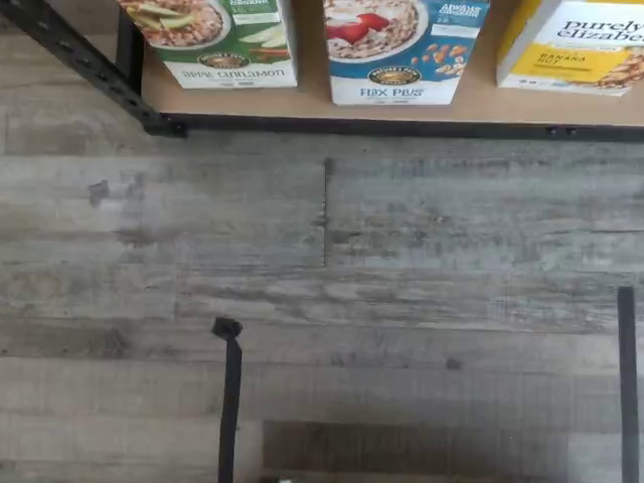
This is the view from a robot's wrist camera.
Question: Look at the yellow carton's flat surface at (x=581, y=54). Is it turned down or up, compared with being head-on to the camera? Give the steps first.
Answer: Normal (right, down, forward): x=-0.08, y=0.99, z=-0.08
Result: down

